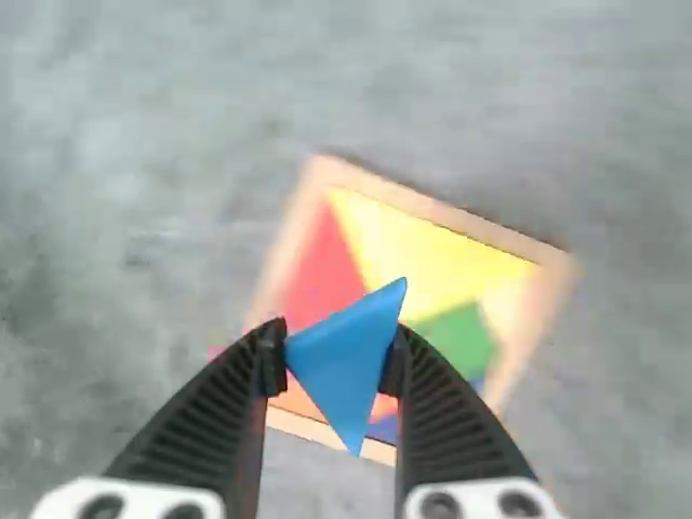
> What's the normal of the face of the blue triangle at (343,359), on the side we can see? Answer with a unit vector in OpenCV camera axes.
x=0.09, y=0.26, z=-0.96
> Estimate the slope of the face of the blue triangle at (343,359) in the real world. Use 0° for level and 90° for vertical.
9°
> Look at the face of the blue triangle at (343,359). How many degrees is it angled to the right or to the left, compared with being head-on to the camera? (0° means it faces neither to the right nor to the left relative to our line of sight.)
right by 6°
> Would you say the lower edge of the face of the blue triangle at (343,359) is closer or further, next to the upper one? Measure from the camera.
further
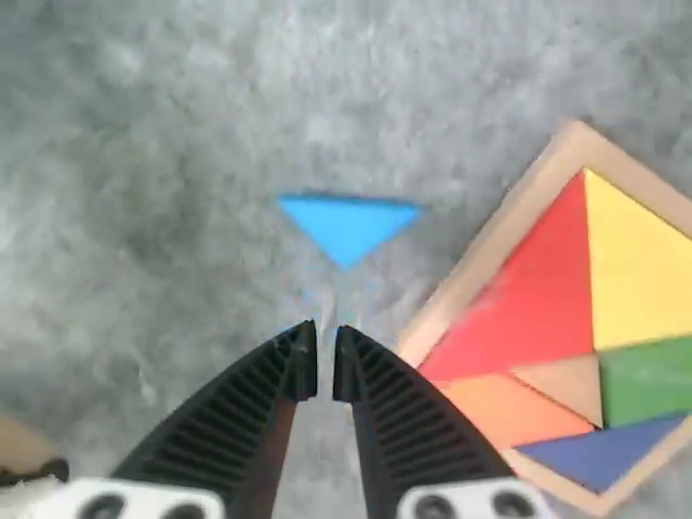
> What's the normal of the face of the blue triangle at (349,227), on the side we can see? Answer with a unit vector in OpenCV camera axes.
x=-0.03, y=0.39, z=-0.92
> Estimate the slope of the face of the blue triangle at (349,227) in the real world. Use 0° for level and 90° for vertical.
3°
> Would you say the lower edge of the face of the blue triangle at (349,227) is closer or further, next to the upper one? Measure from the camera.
further
